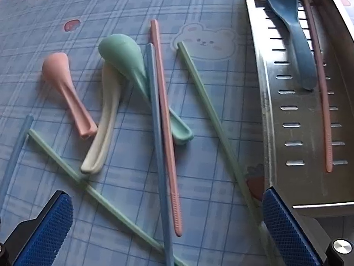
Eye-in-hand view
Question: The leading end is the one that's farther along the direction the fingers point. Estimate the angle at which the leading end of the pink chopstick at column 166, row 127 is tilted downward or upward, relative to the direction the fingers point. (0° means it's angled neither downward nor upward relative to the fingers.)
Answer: 42 degrees up

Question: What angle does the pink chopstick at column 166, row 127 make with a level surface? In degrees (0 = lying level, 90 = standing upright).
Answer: 3 degrees

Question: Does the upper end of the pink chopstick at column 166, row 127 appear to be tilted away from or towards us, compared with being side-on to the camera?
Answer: away

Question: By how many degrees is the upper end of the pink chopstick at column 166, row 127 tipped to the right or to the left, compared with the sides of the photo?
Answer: 6 degrees left

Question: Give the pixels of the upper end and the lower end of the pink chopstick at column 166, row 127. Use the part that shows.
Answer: column 154, row 19 and column 179, row 236

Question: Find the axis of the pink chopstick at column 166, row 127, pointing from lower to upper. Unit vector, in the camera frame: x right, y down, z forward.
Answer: (-0.11, -0.85, 0.51)

